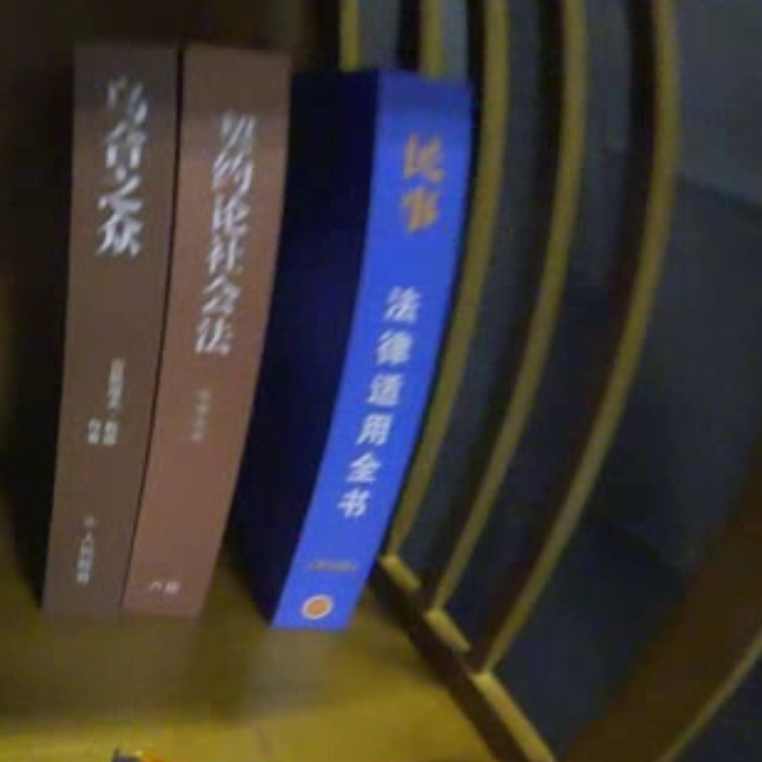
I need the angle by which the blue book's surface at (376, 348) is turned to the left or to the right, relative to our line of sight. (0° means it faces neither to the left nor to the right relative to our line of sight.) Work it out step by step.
Normal (right, down, forward): x=0.35, y=0.36, z=-0.87
Result: Right by 21 deg.
